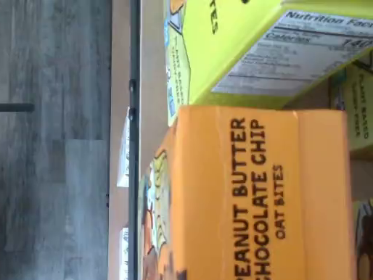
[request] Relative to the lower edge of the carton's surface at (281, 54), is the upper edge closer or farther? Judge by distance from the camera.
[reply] Closer.
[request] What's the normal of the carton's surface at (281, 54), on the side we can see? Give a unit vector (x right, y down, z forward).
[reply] (0.00, 0.97, -0.23)
